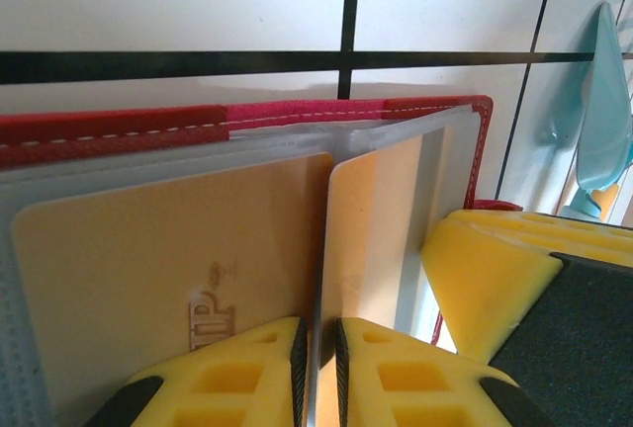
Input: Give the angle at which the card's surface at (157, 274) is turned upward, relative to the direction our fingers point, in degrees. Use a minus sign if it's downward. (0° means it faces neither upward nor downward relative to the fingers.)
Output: 1
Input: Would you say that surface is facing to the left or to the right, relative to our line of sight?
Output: To the right
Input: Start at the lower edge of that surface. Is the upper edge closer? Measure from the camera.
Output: Yes
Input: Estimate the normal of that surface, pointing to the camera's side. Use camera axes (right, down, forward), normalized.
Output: [0.66, 0.36, -0.66]
